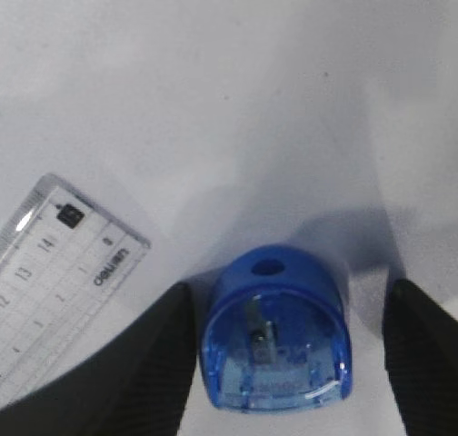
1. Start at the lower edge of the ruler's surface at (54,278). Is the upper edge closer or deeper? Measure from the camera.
closer
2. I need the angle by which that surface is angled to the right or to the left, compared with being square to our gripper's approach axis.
left by 1°
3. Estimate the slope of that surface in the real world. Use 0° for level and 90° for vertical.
0°
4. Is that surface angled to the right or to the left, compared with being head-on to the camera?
left
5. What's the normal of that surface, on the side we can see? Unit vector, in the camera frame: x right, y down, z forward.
x=-0.12, y=0.39, z=-0.91
